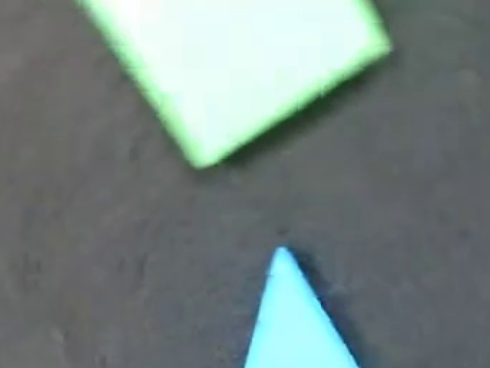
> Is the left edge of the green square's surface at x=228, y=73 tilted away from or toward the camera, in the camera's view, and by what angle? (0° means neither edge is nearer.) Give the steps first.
Normal (right, down, forward): x=-0.06, y=0.28, z=-0.96
Result: away by 4°
